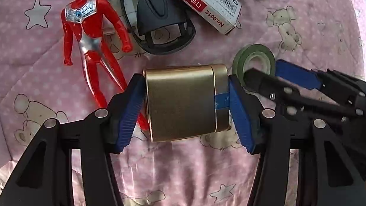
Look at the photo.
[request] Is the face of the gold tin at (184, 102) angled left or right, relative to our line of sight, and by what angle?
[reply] Right by 9°
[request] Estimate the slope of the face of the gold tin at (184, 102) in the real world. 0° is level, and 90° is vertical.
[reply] 9°
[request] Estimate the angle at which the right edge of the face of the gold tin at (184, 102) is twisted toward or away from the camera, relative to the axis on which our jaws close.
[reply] Away from the camera by 8°
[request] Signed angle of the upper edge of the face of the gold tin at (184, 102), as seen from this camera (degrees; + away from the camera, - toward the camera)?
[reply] -14
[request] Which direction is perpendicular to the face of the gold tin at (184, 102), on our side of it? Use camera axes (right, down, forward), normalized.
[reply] x=0.14, y=0.25, z=-0.96
